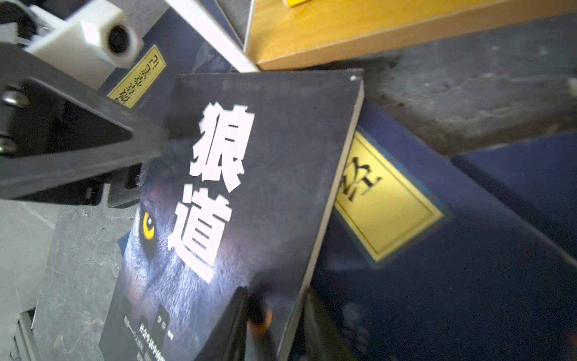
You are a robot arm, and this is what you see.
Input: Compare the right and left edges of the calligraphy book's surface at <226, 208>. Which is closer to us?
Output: Right.
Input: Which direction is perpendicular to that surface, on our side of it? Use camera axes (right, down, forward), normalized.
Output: [-0.46, -0.14, -0.88]
